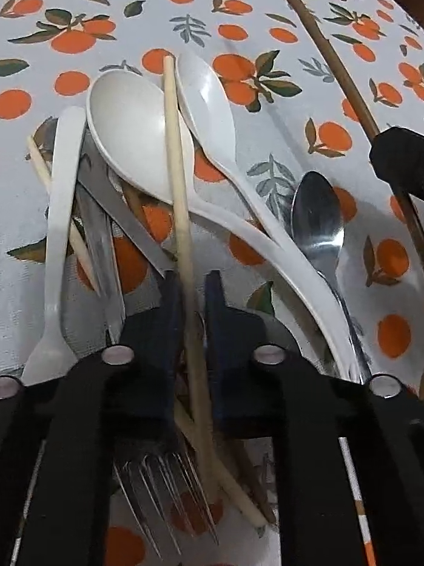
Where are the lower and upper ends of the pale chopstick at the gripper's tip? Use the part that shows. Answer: (212, 501) and (166, 55)
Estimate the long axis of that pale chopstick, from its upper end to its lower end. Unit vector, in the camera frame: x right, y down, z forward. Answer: (0.12, 0.98, -0.18)
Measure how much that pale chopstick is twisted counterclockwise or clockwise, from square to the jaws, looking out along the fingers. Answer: 8 degrees counterclockwise
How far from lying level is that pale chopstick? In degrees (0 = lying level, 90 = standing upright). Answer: 5 degrees
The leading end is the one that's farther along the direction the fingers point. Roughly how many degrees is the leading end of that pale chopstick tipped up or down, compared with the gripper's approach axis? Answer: 50 degrees up
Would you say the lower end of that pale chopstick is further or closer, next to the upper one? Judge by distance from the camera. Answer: Closer
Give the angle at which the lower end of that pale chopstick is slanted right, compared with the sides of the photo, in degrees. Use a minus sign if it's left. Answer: 6
